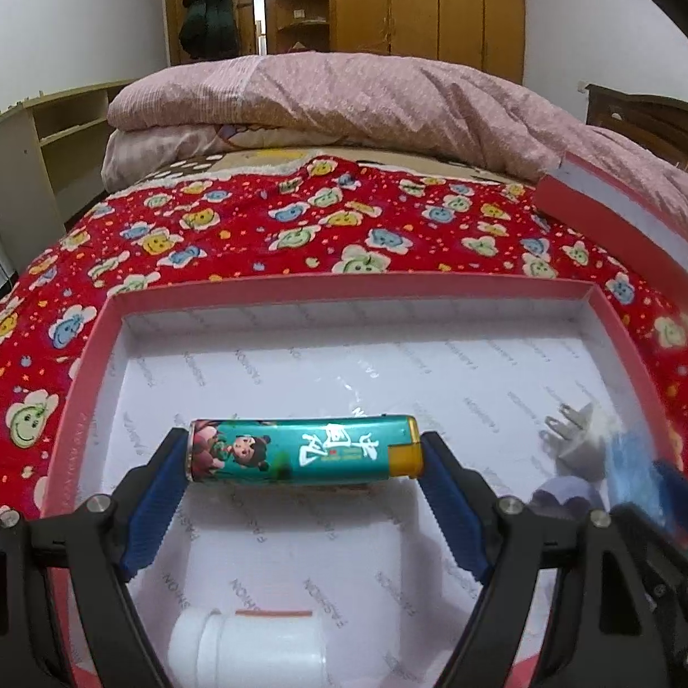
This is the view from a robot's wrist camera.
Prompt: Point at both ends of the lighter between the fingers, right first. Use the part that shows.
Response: (422, 445) and (184, 451)

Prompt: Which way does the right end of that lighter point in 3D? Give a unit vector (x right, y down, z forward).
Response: [0.99, -0.02, 0.13]

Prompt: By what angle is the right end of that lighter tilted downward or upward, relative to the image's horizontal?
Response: 1 deg up

